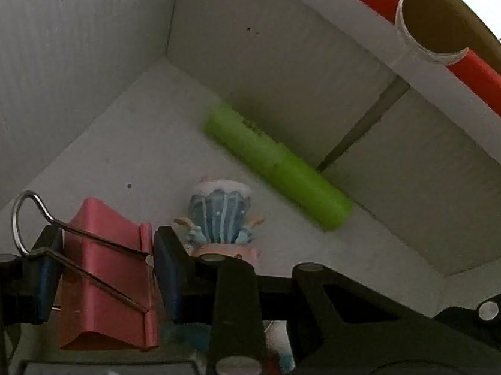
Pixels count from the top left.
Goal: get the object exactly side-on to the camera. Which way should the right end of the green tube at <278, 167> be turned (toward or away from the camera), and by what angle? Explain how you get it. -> Ends: right <343, 221>; left <211, 113>
Axis, left to right (right, down, forward): (0.77, 0.64, 0.01)
Result: Turn it toward the camera by 2°.
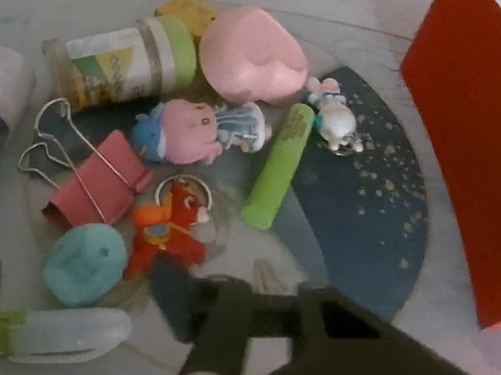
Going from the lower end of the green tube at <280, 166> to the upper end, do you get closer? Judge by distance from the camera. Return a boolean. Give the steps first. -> Ends: upper <306, 104>; lower <252, 226>
Axis, lower to upper (right, down, forward): (0.39, -0.76, 0.52)
Result: False
